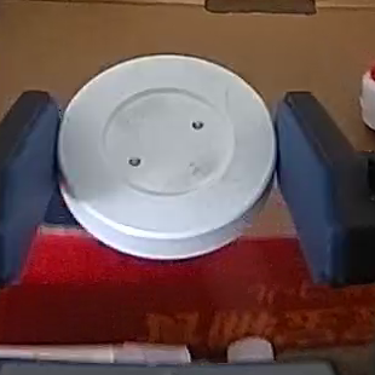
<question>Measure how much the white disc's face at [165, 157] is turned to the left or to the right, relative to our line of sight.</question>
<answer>left by 5°</answer>
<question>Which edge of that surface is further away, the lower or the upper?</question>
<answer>upper</answer>
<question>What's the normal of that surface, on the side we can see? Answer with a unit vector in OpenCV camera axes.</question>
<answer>[-0.05, -0.55, -0.83]</answer>
